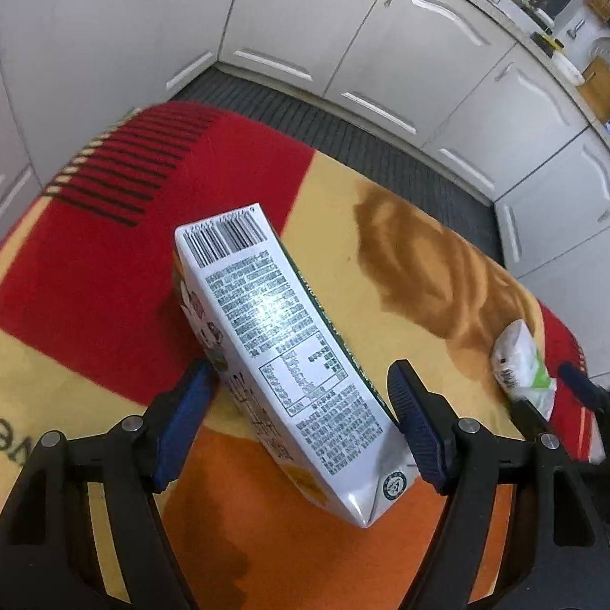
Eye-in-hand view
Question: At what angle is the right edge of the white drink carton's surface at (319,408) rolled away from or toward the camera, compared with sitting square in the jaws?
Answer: Away from the camera by 21°

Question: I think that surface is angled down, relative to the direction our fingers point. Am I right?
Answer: Nope

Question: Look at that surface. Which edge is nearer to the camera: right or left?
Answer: The left edge

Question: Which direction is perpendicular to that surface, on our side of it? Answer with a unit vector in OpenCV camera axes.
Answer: (0.39, -0.29, -0.88)

